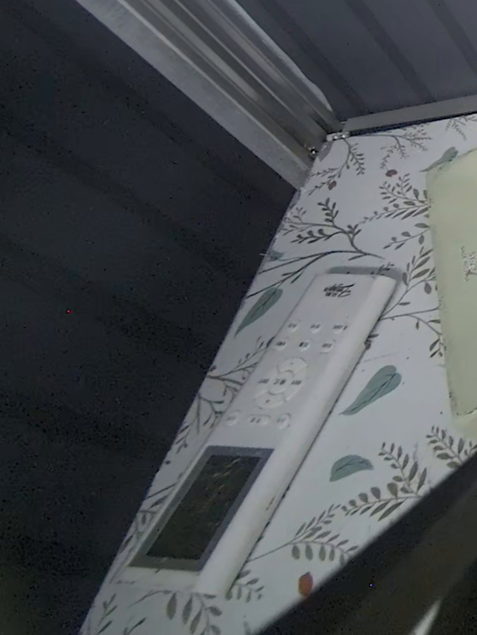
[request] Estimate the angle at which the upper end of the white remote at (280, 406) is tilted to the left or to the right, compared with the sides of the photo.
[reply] 31° to the right
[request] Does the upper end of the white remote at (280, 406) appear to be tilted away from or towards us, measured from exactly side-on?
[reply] away from us
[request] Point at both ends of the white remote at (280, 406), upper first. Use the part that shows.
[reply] (365, 266) and (168, 589)
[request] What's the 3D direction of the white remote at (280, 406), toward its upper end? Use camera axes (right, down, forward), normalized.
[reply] [0.44, -0.86, 0.24]
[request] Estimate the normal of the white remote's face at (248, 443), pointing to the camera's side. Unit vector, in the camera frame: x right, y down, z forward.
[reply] [-0.62, -0.49, -0.61]
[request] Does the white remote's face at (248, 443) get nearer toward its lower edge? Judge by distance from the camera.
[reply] yes
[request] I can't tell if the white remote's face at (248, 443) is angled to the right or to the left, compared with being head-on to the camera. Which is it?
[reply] to the left
